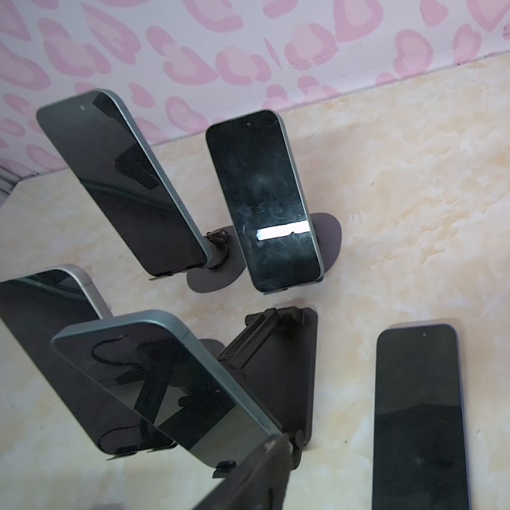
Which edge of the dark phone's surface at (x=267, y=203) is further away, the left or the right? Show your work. Normal (right, down, forward): [-0.49, 0.18, -0.85]
Result: Left
